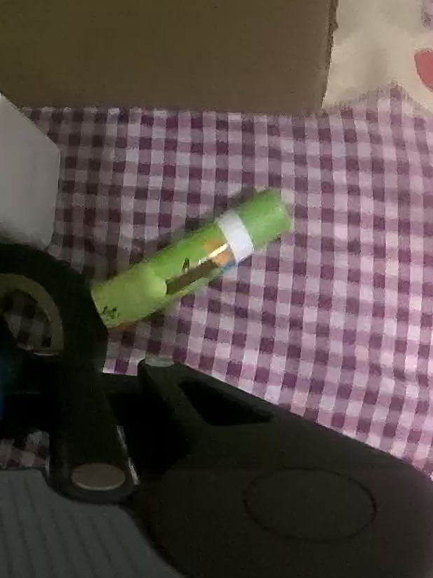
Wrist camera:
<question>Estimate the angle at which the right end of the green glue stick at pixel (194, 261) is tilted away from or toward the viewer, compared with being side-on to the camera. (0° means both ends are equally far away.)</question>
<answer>away by 4 degrees</answer>
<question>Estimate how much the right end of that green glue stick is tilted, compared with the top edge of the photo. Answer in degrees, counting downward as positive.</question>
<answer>-32</answer>
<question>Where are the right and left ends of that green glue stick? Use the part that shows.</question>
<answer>(283, 201) and (101, 317)</answer>
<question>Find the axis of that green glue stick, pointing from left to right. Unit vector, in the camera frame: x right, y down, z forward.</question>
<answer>(0.86, -0.51, 0.08)</answer>
